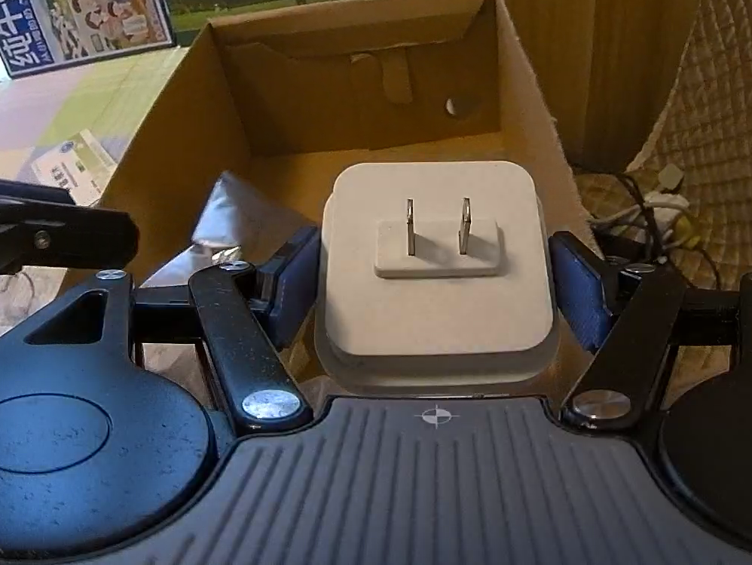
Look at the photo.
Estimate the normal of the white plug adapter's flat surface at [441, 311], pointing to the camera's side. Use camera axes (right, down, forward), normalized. [-0.06, -0.43, -0.90]
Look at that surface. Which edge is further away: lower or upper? Upper
